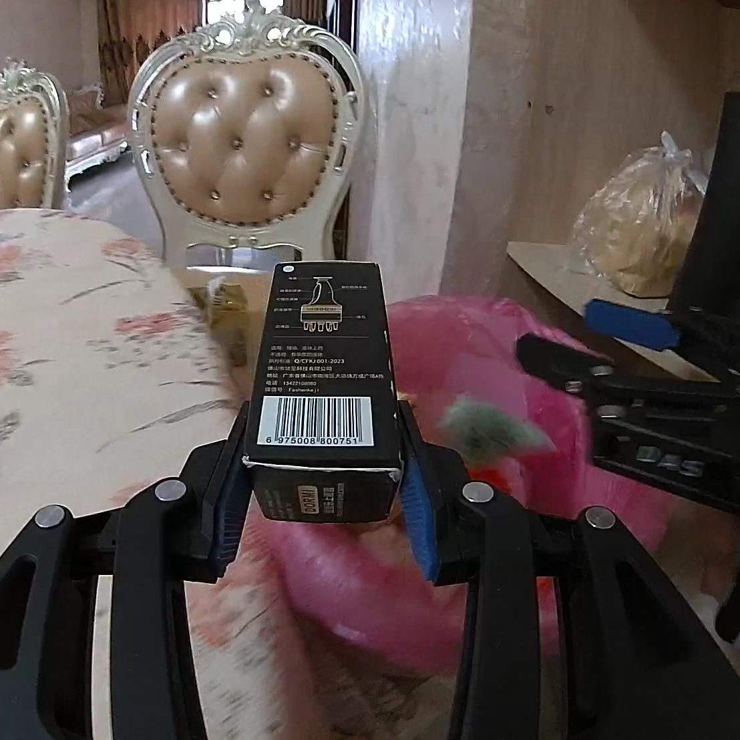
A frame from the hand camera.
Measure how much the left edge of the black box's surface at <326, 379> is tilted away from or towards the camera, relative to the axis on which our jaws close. 0°
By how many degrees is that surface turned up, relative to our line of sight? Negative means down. 40
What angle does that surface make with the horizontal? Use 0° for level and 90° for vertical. 7°
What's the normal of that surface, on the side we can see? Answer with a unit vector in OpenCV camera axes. (0.08, -0.66, -0.75)
